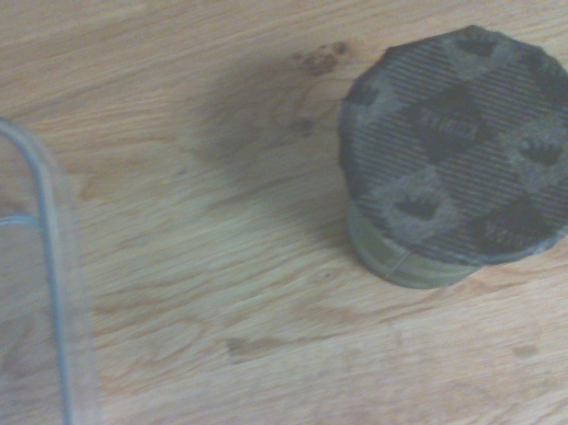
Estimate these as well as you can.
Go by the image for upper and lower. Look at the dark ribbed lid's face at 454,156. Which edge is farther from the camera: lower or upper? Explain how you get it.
Normal (right, down, forward): (0.05, -0.41, -0.91)
Result: Upper.

